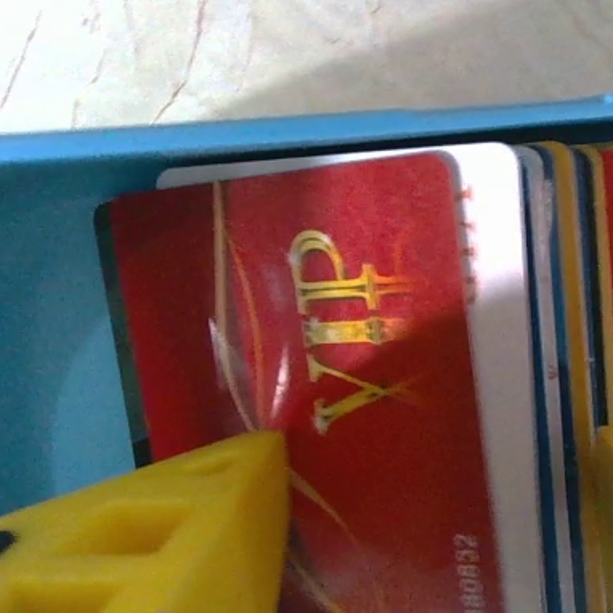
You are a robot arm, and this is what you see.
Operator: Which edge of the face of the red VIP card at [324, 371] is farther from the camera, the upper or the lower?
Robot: Lower.
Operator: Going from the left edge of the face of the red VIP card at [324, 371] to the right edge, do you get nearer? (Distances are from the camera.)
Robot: Yes.
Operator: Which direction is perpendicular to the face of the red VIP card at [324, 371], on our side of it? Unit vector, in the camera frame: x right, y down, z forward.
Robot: x=-0.41, y=0.36, z=-0.84
